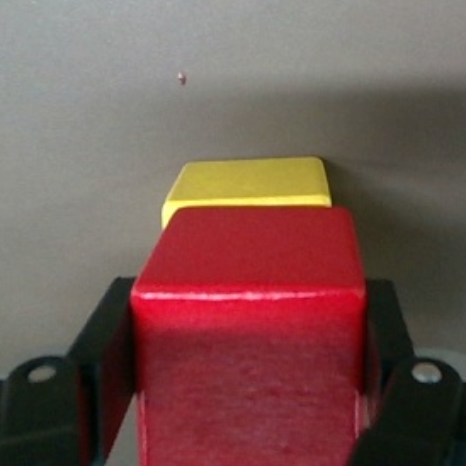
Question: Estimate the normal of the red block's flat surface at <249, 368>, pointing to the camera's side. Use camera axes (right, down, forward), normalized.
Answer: [-0.07, 0.31, -0.95]

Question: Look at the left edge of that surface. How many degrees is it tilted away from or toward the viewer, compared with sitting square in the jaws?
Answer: 1 deg toward

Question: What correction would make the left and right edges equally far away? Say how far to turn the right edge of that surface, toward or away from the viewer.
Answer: turn it 3 deg away from the viewer

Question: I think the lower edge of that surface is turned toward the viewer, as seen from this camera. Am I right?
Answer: no

